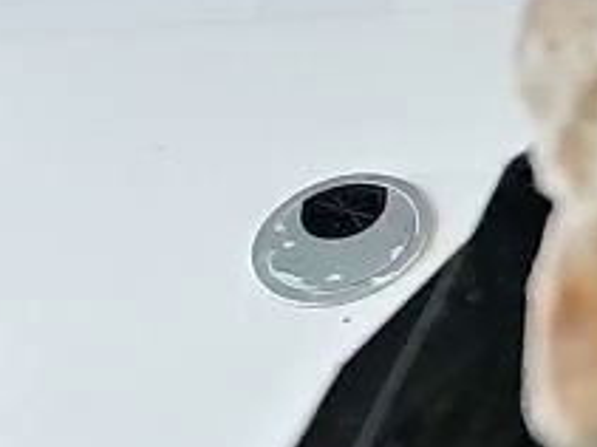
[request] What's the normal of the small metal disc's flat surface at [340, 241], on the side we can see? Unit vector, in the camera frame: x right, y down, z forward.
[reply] x=-0.26, y=-0.61, z=-0.74
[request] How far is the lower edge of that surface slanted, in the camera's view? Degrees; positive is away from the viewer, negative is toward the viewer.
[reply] -38
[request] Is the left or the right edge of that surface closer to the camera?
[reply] Right.
